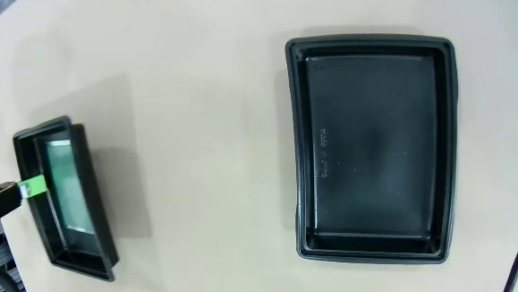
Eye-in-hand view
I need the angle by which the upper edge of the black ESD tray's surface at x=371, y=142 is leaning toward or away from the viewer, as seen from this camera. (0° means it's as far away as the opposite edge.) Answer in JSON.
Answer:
{"direction": "toward", "degrees": 7}
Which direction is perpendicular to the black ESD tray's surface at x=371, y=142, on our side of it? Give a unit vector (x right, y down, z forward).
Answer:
[-0.27, 0.14, -0.95]
